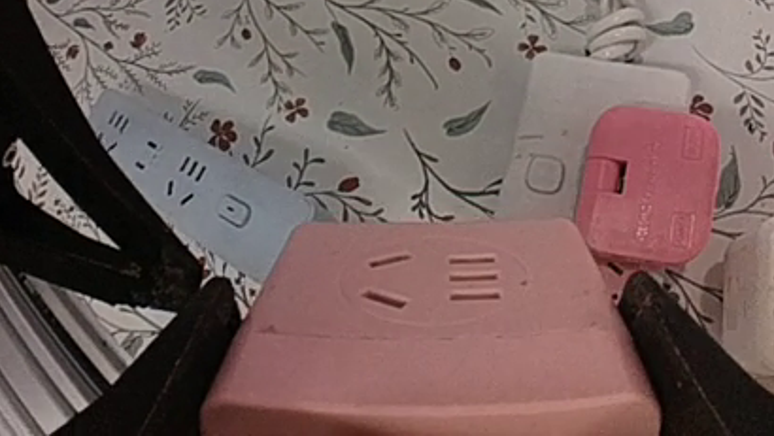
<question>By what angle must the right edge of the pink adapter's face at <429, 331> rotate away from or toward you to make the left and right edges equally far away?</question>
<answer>turn it 1 degree away from me</answer>
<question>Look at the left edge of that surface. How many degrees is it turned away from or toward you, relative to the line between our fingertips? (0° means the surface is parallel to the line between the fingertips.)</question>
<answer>0 degrees</answer>
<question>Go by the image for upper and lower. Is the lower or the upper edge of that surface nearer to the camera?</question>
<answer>lower</answer>
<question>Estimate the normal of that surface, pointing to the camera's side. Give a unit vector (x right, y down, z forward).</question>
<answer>x=-0.03, y=-0.90, z=-0.43</answer>
